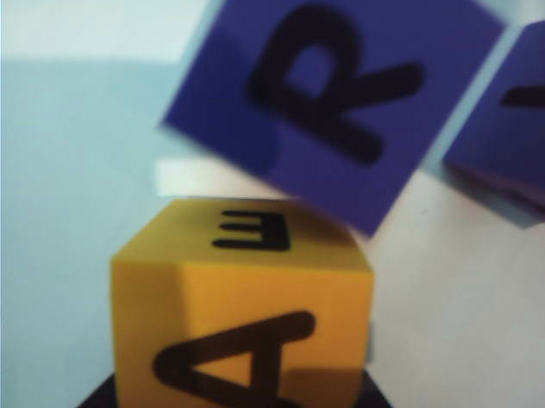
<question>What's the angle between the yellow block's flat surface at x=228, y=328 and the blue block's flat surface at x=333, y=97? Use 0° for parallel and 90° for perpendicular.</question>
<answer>6°</answer>
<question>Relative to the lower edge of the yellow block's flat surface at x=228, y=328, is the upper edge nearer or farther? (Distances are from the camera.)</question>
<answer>nearer</answer>
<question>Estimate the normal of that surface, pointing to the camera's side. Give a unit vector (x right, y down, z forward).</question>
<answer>x=0.04, y=0.28, z=-0.96</answer>
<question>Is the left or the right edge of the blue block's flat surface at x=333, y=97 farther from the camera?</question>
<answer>the right edge</answer>
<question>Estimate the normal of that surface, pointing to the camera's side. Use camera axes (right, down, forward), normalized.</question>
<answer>x=0.14, y=0.25, z=-0.96</answer>
